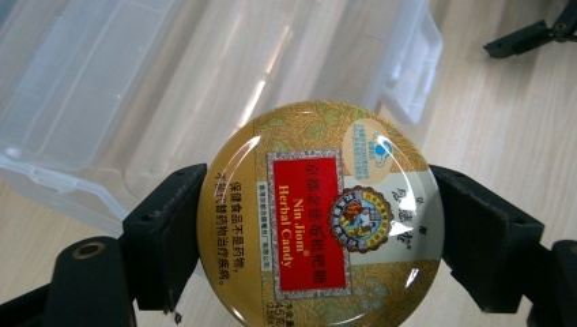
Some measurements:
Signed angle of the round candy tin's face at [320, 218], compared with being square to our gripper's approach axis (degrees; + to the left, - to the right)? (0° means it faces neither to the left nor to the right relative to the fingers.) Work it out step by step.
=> Normal (right, down, forward): [-0.01, -0.09, -1.00]
Fingers: [0.00, -0.30, 0.95]
Result: 1
